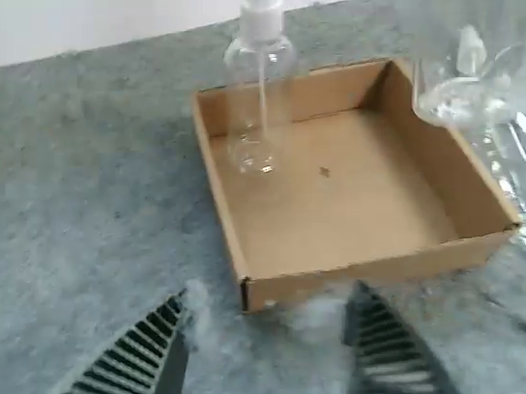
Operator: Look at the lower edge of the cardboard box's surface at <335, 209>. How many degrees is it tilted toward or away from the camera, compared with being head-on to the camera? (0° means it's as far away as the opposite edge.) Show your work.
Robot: Normal (right, down, forward): [0.01, -0.62, -0.78]
Result: 37 degrees toward
